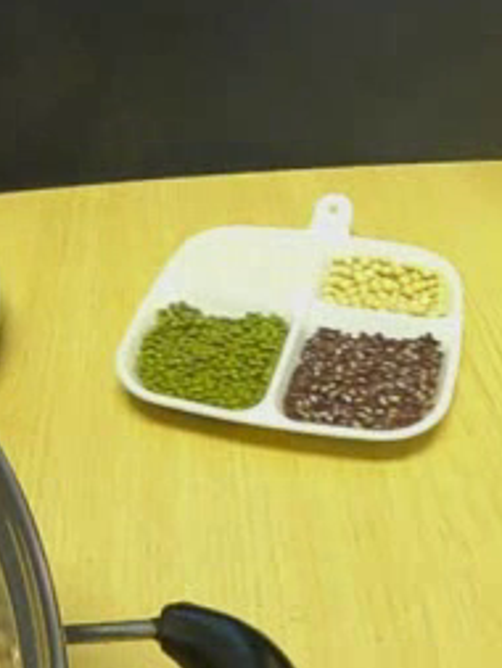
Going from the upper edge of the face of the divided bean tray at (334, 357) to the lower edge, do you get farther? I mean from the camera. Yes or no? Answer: No.
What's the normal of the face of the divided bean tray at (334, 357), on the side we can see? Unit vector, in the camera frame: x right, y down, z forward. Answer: x=-0.04, y=-0.75, z=-0.66
